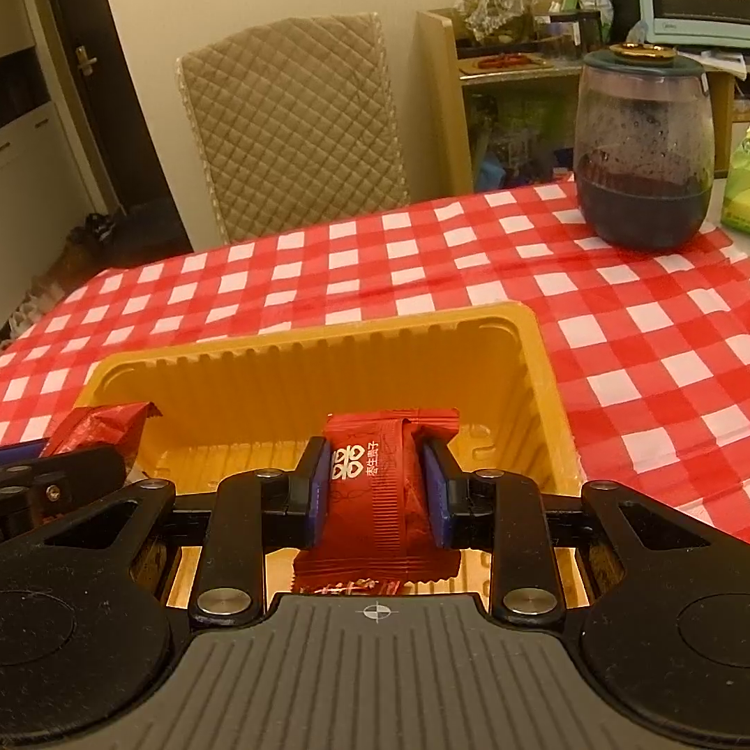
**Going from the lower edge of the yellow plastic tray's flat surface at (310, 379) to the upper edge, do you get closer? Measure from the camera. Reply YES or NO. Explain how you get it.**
Normal (right, down, forward): (-0.10, 0.48, -0.87)
Result: YES

